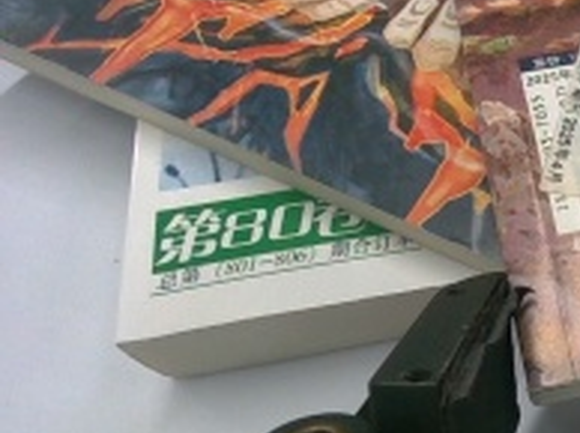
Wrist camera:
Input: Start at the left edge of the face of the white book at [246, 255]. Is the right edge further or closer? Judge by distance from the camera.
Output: Closer
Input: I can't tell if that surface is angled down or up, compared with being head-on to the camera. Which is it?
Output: Up
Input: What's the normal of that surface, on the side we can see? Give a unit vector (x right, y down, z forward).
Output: (-0.37, -0.55, -0.75)
